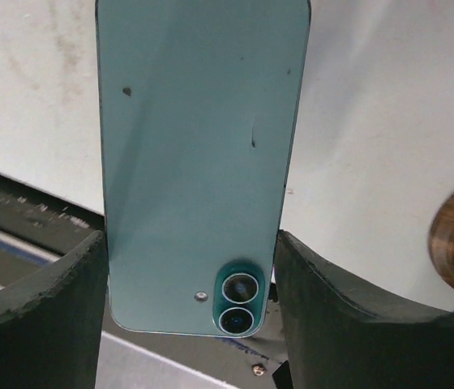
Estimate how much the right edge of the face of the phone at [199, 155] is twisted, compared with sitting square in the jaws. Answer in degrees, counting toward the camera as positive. 2
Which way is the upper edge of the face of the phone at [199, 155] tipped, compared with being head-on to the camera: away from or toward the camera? Toward the camera
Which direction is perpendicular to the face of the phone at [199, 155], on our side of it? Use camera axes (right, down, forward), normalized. (0.05, 0.36, -0.93)
